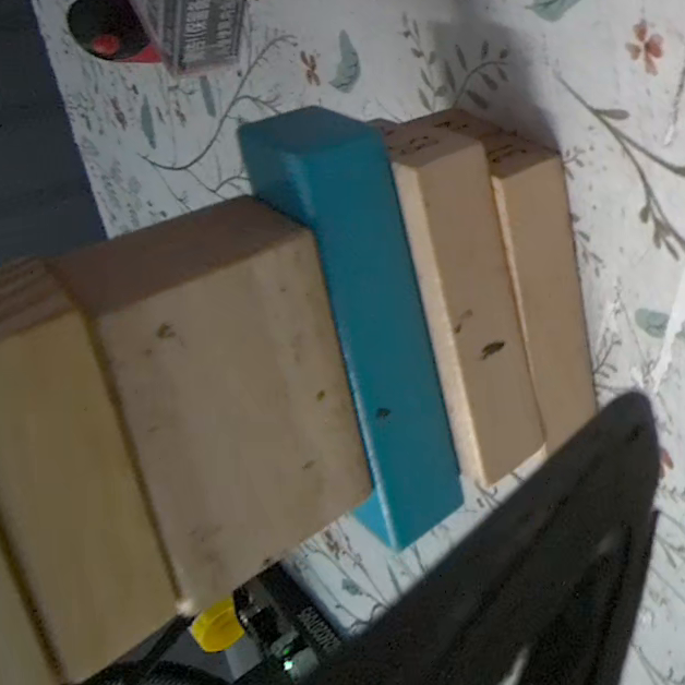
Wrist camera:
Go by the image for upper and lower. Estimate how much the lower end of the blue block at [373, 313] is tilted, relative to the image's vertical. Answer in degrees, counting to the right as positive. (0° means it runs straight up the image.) 17
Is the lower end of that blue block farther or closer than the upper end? Farther
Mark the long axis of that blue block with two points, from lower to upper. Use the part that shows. [438, 528] and [311, 106]
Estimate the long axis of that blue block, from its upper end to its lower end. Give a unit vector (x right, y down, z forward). (0.32, 0.85, 0.42)
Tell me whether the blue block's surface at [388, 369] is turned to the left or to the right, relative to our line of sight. To the right
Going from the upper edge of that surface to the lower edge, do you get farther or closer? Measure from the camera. Farther
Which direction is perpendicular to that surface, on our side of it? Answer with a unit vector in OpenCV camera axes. (0.32, 0.36, -0.88)
